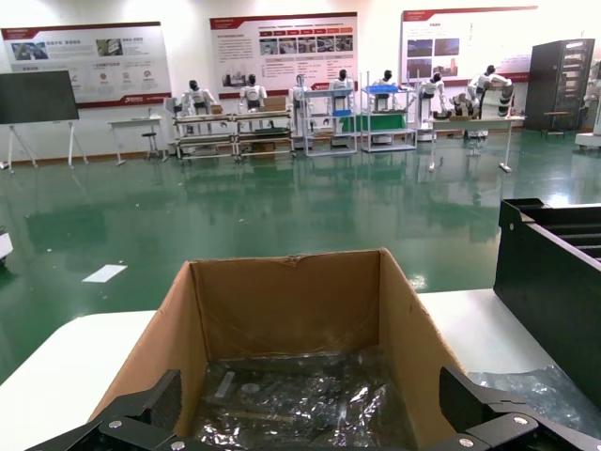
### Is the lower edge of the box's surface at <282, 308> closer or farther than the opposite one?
farther

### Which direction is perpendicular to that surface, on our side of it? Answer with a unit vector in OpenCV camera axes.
(0.01, 0.31, -0.95)

